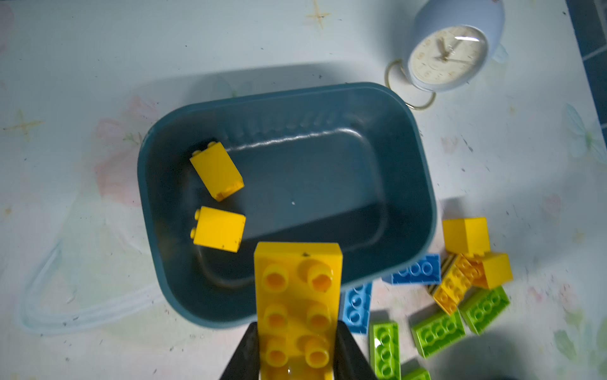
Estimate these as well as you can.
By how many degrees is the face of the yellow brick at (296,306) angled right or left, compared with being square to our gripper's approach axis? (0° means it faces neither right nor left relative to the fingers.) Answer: 2 degrees left
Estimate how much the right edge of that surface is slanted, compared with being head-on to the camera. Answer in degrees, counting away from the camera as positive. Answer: -2
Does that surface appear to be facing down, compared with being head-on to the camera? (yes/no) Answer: yes
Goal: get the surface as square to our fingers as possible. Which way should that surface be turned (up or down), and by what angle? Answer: turn it 15 degrees down
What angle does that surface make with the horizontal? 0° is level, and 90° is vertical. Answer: 20 degrees
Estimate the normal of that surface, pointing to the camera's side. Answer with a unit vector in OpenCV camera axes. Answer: x=0.01, y=0.13, z=-0.99
